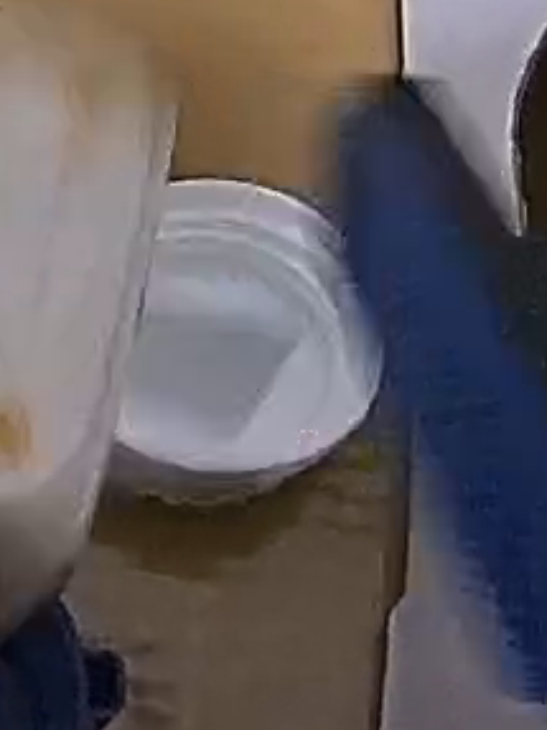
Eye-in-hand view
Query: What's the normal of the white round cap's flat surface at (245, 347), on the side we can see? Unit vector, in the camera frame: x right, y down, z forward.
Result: [0.25, -0.42, -0.87]
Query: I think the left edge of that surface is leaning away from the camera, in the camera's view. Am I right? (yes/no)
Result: No
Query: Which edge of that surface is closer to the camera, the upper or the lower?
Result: The lower edge
